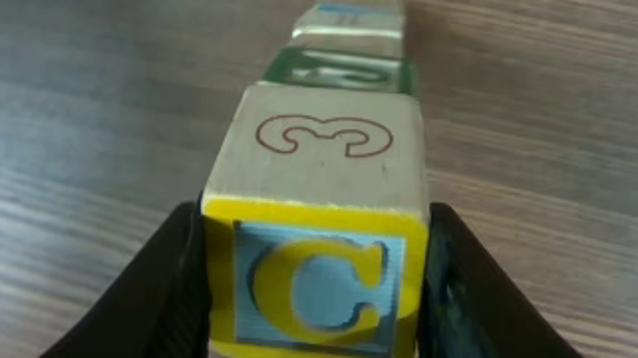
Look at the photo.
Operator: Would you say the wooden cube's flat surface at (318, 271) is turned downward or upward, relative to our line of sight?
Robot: Down.
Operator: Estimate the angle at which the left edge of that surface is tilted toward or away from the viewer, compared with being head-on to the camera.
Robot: Away by 6°.
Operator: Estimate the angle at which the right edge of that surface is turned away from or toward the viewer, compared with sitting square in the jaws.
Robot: Toward by 4°.
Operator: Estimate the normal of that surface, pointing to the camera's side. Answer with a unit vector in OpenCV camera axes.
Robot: (-0.08, 0.45, -0.89)
